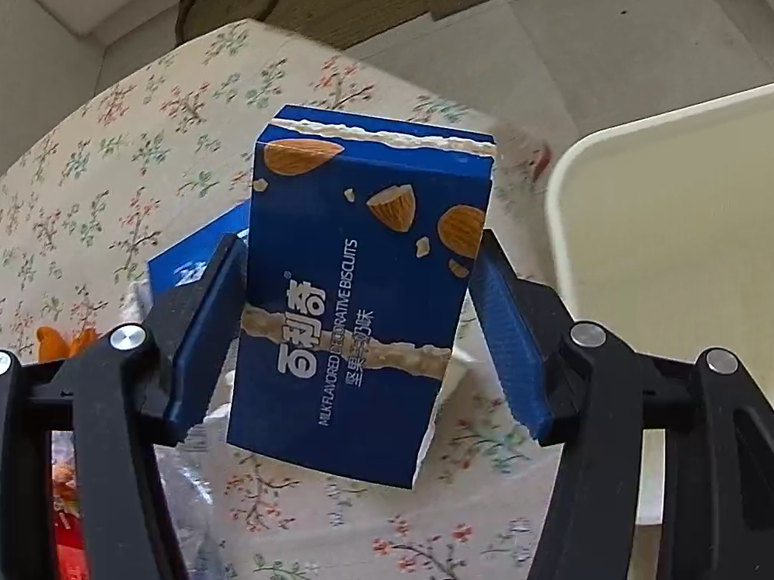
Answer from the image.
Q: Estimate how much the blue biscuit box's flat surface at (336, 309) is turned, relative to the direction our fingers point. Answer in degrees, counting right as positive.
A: -13
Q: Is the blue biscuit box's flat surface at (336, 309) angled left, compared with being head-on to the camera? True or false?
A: true
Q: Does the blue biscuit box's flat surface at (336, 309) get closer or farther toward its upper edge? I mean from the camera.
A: closer
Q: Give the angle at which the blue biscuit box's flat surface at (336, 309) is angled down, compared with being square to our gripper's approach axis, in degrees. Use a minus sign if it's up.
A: -17
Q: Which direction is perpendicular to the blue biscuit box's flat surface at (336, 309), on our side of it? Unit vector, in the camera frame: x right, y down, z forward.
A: [-0.15, 0.30, -0.94]
